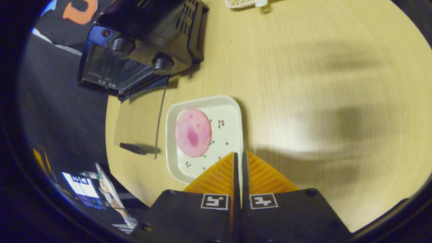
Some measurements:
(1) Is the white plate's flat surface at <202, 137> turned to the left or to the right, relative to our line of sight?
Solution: Left
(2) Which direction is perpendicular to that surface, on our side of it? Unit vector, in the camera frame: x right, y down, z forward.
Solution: (-0.55, -0.04, -0.83)
